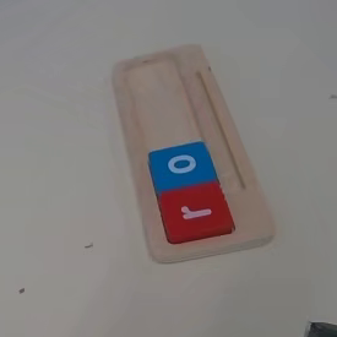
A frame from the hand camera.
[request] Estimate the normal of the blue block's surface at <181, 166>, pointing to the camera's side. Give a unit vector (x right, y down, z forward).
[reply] [-0.09, -0.70, -0.70]
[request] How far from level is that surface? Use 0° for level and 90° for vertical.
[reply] 2 deg
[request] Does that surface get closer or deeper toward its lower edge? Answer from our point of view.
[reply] closer
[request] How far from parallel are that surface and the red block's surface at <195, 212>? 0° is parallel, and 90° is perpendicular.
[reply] 1 deg
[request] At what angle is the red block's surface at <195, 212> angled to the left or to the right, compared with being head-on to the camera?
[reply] left by 4 deg
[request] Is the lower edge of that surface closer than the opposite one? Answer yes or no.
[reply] yes
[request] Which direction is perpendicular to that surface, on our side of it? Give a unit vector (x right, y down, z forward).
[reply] [-0.10, -0.69, -0.72]
